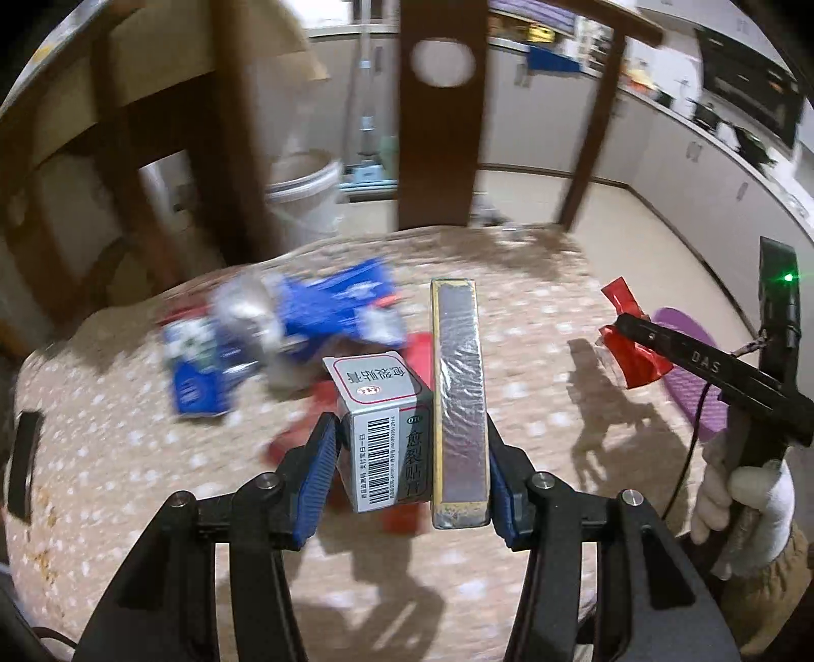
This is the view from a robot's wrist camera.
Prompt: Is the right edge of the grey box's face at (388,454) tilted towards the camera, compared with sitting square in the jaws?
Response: No.

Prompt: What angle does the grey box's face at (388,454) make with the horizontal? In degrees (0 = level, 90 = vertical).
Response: 41°.

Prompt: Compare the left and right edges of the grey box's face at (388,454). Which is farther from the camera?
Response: Right.

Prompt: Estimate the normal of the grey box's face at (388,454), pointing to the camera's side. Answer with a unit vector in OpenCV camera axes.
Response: [0.30, 0.02, -0.95]

